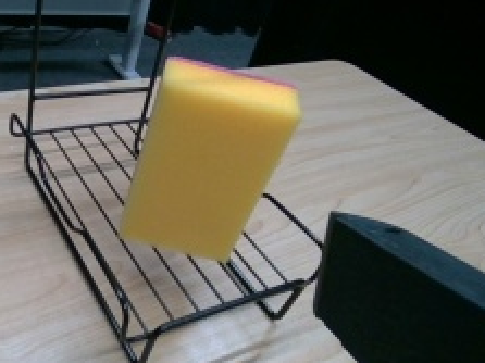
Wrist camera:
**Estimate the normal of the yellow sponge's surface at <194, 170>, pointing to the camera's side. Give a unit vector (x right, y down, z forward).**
(0.10, 0.59, -0.80)

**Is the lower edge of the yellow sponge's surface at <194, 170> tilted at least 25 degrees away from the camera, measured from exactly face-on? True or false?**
true

